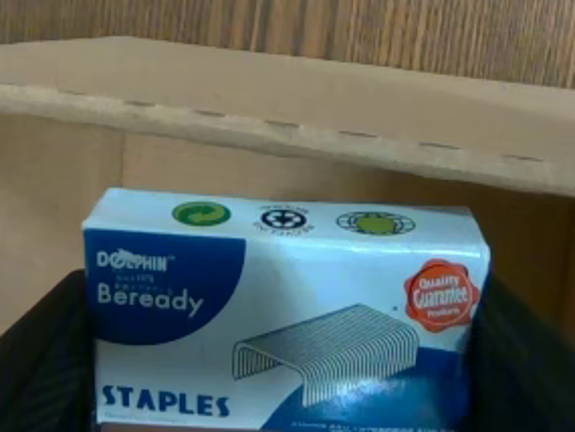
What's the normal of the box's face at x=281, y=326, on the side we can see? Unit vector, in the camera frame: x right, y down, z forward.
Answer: x=-0.06, y=0.40, z=-0.92
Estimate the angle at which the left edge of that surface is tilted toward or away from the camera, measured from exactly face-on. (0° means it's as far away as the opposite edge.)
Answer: 5° away from the camera.
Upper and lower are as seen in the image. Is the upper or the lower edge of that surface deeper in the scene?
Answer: The lower edge.
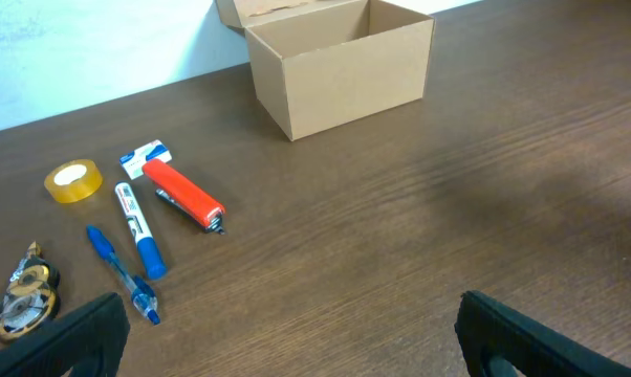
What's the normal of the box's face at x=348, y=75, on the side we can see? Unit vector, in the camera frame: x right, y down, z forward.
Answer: x=0.42, y=0.59, z=-0.69
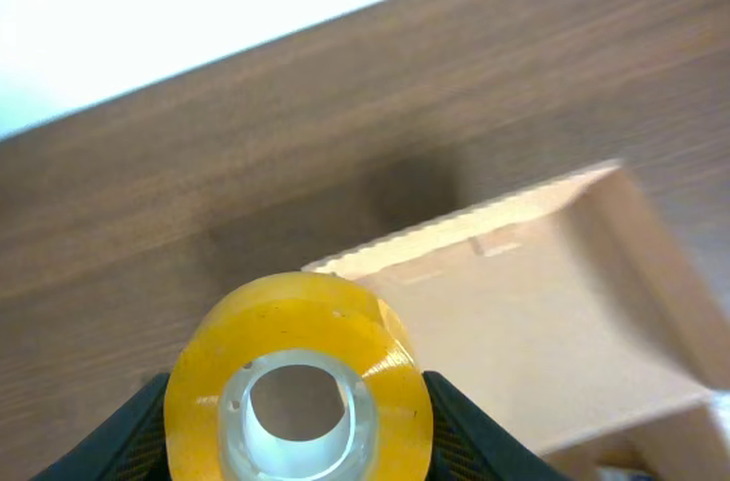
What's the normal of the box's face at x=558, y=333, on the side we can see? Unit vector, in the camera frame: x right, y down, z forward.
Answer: x=-0.02, y=-0.29, z=-0.96
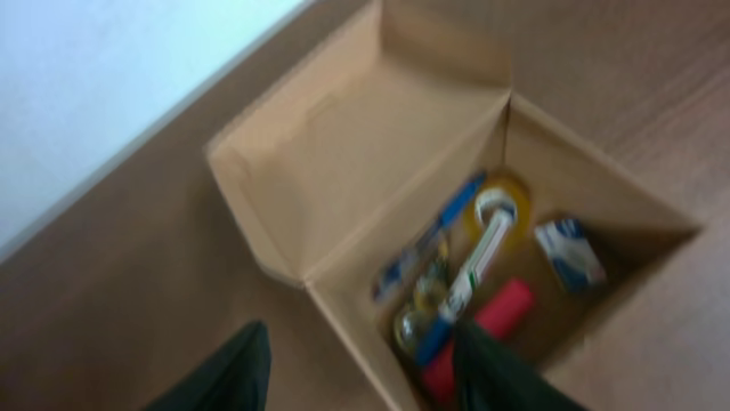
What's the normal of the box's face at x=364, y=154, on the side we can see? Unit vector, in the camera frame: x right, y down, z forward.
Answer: x=-0.38, y=-0.47, z=-0.80
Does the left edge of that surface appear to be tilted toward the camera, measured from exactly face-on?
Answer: No.
